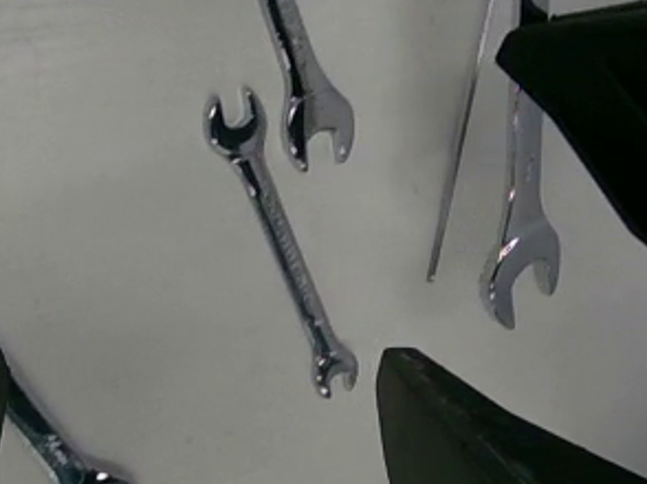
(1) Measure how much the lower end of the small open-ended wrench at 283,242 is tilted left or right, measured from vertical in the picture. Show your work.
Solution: Ends: lower 345,391; upper 221,93
Result: 23° right.
